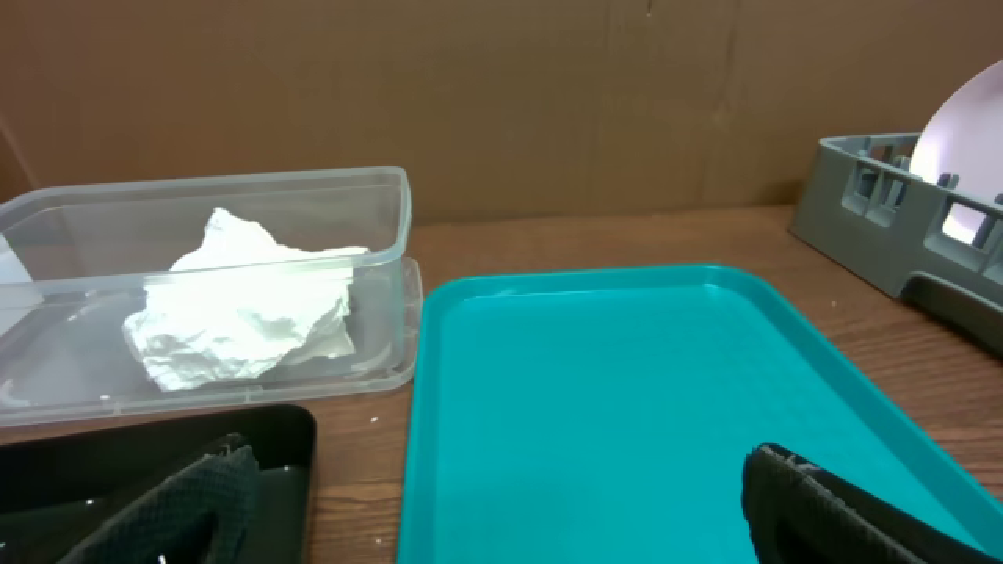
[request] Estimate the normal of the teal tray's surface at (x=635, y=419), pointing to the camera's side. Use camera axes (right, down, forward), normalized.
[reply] x=-0.02, y=-0.87, z=-0.50
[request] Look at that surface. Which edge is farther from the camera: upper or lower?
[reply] upper
